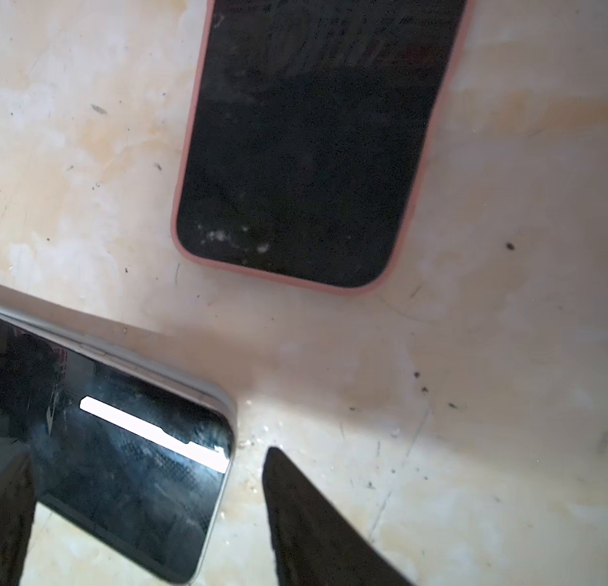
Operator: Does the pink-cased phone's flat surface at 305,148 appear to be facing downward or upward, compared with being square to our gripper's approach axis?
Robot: up
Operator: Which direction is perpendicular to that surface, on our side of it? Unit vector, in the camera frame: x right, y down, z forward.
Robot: (0.14, 0.15, -0.98)
